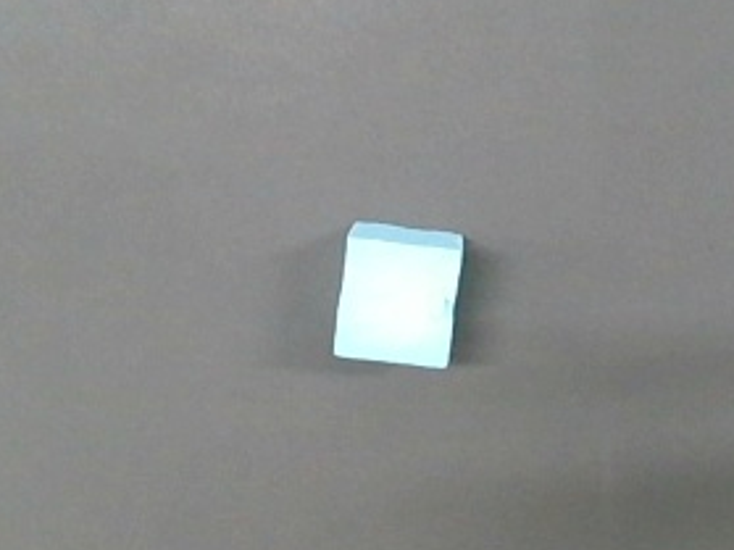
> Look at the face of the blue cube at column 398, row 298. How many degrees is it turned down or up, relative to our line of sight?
down by 8°
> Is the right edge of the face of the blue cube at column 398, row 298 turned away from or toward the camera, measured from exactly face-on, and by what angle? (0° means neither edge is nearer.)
toward the camera by 2°
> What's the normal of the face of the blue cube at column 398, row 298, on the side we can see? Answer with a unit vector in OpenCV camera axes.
x=-0.07, y=0.12, z=-0.99
